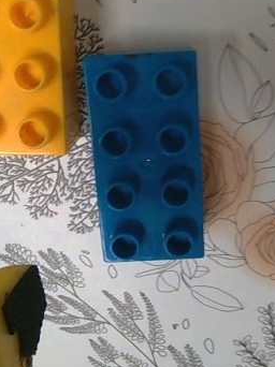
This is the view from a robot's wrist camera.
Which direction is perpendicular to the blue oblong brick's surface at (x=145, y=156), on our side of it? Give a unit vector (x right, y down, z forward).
[-0.08, 0.36, -0.93]
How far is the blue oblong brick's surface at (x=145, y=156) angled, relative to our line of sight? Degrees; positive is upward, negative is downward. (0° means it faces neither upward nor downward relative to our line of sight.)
-18
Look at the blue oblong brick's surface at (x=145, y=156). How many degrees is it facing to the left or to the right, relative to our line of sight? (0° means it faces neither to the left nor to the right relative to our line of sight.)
4 degrees left
